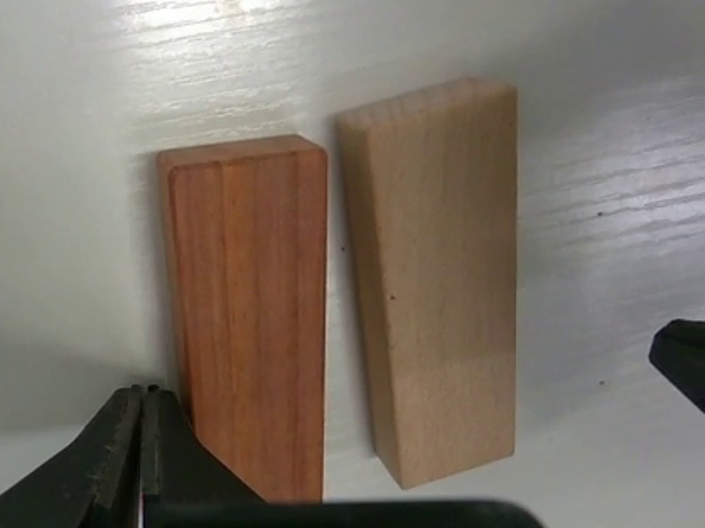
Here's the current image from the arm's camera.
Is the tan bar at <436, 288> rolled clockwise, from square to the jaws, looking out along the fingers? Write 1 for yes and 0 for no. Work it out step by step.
Ends: upper <420, 86>; lower <450, 489>
Axis, lower to upper (right, down, forward): (-0.13, -0.90, -0.42)
Fingers: (-0.19, -0.71, 0.68)
Result: 0
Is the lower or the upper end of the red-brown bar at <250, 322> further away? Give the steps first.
Ends: lower <267, 504>; upper <232, 141>
Axis, upper to lower (right, down, forward): (0.02, 0.91, 0.40)
Result: Lower.
